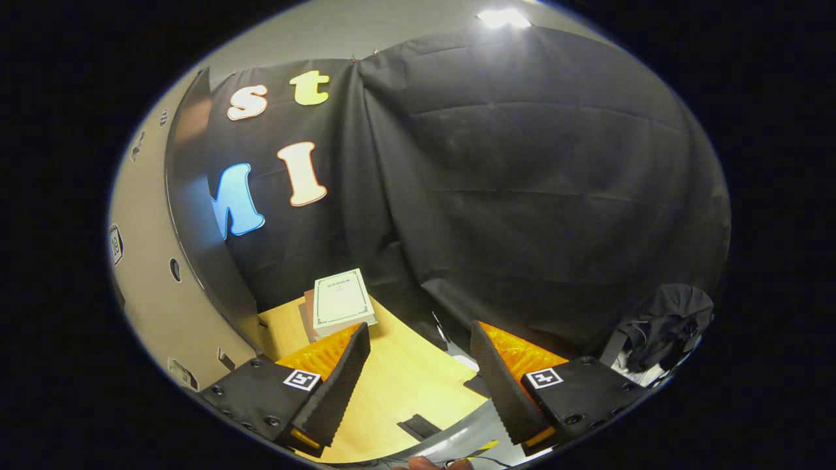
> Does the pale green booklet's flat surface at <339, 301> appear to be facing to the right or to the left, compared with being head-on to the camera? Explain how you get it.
Normal (right, down, forward): (-0.19, -0.88, -0.44)
Result: Left.
